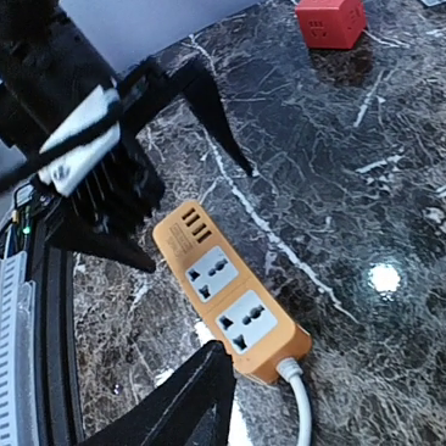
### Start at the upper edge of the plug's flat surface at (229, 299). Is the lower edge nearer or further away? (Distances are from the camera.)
Nearer

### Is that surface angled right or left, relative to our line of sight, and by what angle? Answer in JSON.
{"direction": "left", "degrees": 28}

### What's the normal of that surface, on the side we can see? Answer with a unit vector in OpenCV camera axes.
x=-0.43, y=-0.53, z=-0.73

